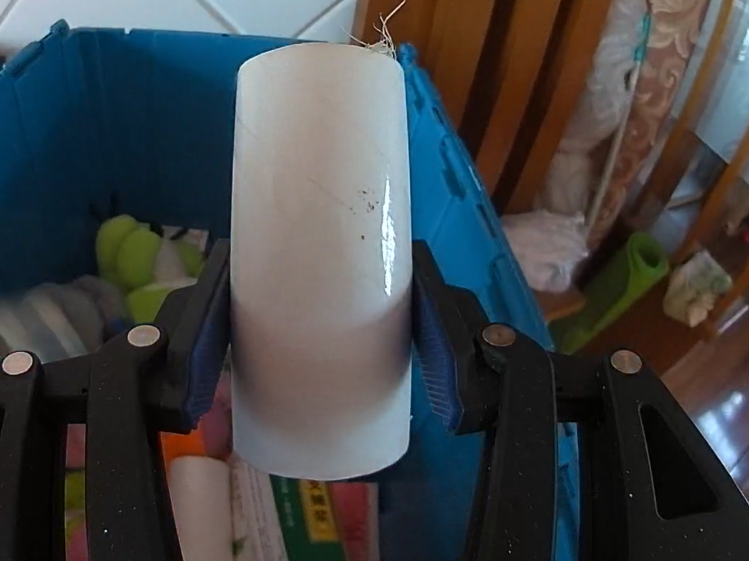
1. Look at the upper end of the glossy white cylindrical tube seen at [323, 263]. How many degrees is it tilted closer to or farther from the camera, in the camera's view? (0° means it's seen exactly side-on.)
6° closer.
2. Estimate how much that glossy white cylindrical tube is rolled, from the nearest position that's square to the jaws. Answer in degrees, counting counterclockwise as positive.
0
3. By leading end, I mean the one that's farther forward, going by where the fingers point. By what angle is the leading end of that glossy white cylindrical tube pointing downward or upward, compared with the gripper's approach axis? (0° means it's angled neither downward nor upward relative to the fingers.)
63° up.
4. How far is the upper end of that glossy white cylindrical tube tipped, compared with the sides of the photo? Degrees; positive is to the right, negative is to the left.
0
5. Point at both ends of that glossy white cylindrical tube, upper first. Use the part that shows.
[324, 43] and [322, 479]
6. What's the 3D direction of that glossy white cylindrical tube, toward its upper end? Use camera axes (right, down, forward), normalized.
x=0.00, y=-0.99, z=-0.12
